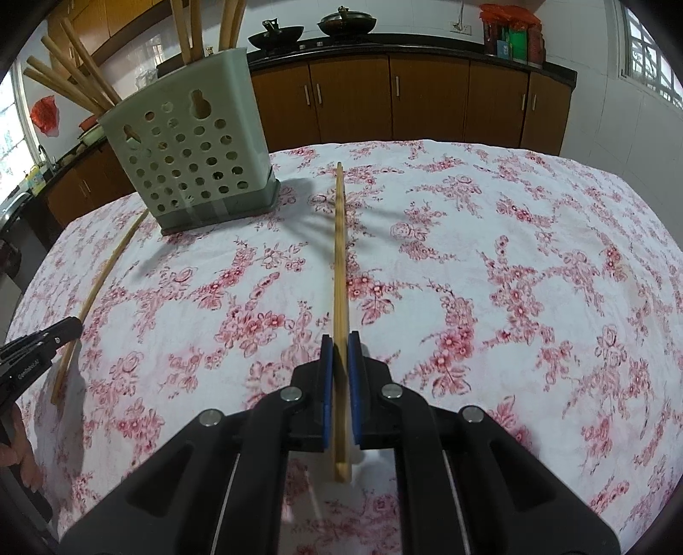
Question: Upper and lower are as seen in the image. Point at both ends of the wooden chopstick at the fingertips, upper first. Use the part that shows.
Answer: 340,162 and 340,482

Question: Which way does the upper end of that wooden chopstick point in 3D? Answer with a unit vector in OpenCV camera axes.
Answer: x=0.00, y=-0.77, z=0.64

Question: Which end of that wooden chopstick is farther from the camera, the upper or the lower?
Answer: Upper

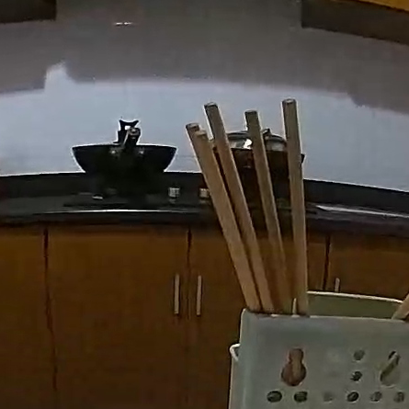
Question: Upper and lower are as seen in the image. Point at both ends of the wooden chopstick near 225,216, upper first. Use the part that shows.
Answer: 194,122 and 255,311

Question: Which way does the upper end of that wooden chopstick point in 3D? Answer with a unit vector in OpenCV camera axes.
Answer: x=-0.29, y=-0.89, z=-0.35

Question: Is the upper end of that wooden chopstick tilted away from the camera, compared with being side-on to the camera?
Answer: No

